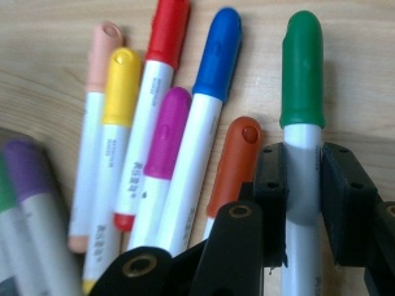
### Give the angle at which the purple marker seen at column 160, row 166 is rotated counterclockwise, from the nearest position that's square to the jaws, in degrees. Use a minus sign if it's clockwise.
-13

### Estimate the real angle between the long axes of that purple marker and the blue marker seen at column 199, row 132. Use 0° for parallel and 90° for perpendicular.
1°

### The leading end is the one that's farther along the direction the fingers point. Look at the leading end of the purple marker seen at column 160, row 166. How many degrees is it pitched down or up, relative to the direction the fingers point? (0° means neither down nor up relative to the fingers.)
68° up

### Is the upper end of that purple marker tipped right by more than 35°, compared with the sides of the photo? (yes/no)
no

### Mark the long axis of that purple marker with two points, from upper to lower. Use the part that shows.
column 180, row 88 and column 140, row 250

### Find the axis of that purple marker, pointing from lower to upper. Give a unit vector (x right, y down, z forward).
(0.22, -0.97, 0.04)

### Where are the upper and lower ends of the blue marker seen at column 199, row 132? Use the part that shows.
column 232, row 8 and column 168, row 254

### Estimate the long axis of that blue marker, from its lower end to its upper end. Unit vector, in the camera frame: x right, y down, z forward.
(0.25, -0.97, 0.03)

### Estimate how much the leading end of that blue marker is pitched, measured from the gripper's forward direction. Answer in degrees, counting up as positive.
68

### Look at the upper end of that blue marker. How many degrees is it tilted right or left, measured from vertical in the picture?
15° right

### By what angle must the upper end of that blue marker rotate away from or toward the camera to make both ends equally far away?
turn it 5° toward the camera

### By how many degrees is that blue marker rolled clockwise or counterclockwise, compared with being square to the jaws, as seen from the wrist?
14° clockwise

